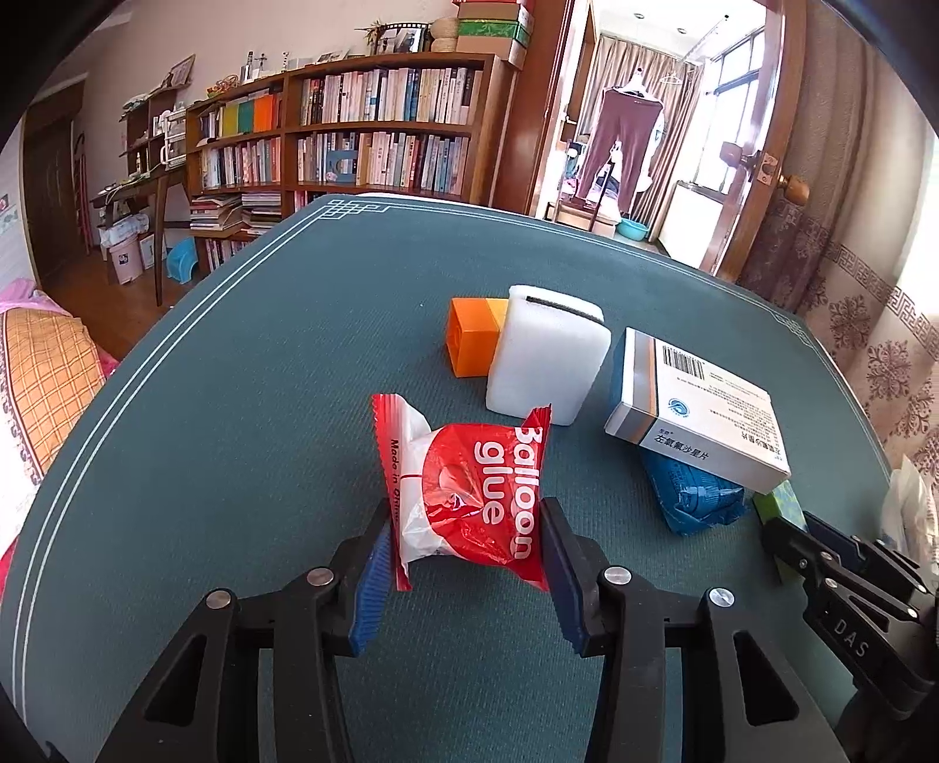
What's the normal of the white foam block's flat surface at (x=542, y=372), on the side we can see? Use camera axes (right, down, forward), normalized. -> (-0.12, 0.66, -0.74)
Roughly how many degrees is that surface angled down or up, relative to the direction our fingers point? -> 31 deg down
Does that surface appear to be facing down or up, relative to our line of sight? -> Down
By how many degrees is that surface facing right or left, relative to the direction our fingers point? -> 8 deg left
